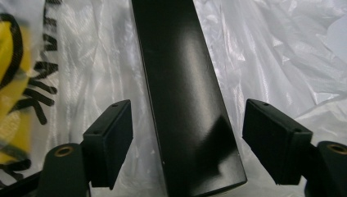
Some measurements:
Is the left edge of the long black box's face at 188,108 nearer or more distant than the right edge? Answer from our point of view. Nearer
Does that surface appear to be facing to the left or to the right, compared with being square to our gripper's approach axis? Right
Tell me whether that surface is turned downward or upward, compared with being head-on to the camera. Up
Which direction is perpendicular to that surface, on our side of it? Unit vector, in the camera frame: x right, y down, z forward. x=0.15, y=-0.29, z=-0.95
